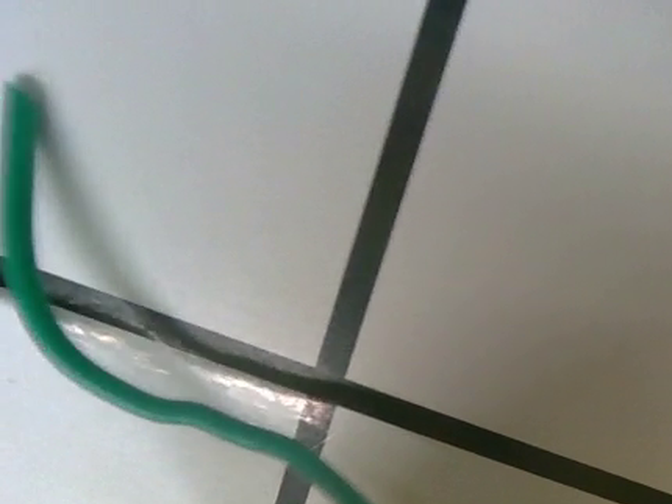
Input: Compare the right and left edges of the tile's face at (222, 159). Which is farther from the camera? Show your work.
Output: Normal (right, down, forward): x=-0.25, y=0.17, z=-0.95
Result: the left edge
